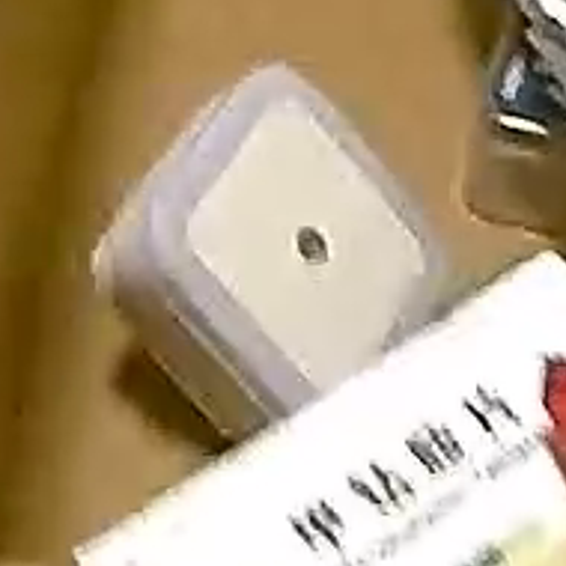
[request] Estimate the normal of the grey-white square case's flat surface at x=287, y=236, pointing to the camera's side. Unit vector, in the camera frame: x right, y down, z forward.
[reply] (0.59, -0.30, -0.75)
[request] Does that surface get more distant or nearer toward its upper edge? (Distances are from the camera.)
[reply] More distant.
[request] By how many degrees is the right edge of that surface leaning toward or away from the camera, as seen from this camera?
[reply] 38 degrees away from the camera.
